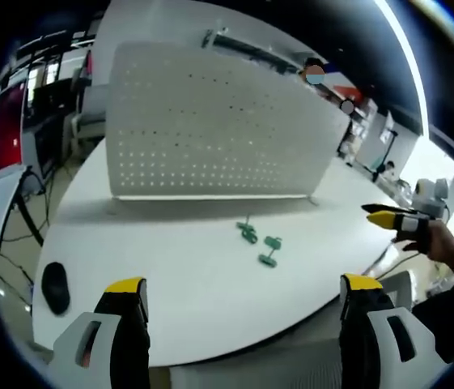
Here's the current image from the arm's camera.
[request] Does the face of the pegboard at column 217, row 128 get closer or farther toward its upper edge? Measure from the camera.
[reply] closer
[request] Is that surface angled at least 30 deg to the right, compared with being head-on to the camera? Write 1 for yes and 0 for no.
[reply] 0
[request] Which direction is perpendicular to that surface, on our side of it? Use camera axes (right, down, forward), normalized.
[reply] [0.32, 0.60, -0.73]
